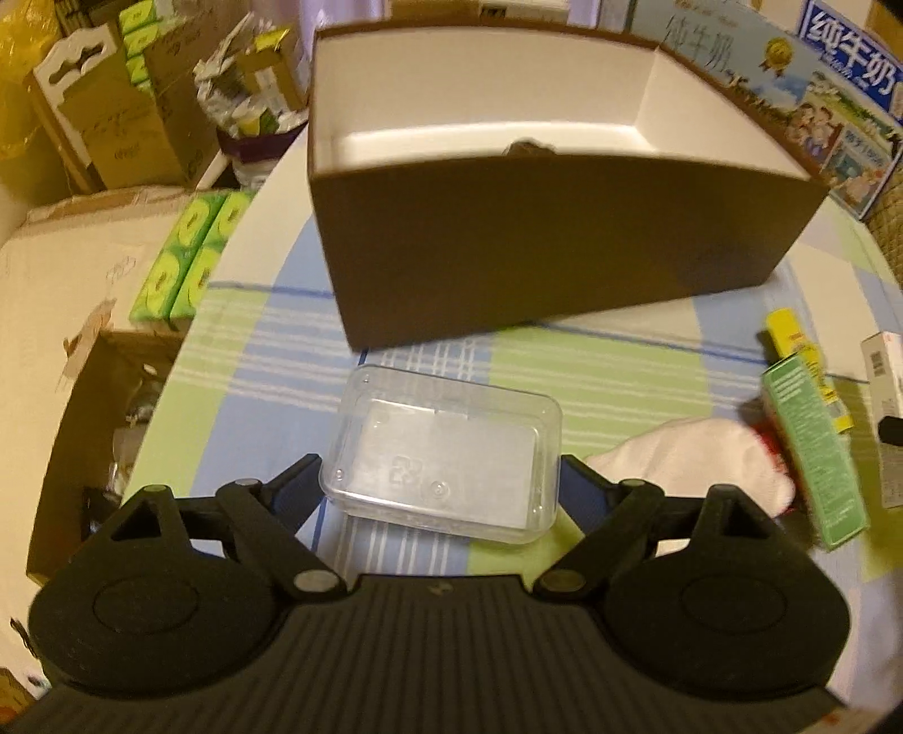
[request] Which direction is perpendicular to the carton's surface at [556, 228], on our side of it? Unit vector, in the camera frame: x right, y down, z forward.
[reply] x=0.23, y=0.85, z=-0.47
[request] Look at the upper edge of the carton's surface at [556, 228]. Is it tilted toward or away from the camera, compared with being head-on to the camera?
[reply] toward
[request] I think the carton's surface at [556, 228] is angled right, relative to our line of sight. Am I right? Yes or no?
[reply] yes
